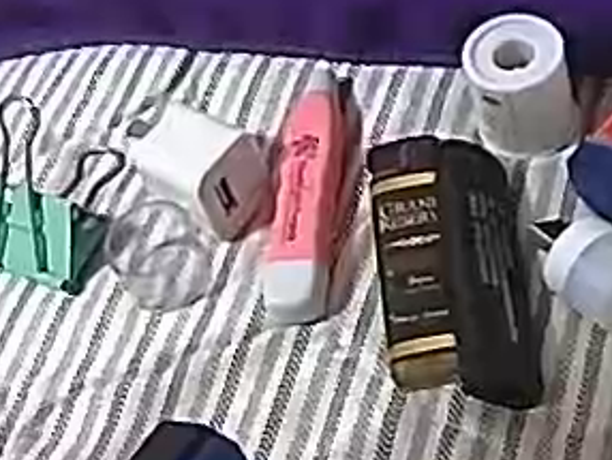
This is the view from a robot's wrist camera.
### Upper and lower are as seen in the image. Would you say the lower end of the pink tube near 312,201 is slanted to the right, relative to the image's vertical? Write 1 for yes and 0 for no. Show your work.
Ends: lower 295,329; upper 331,74
Result: 0

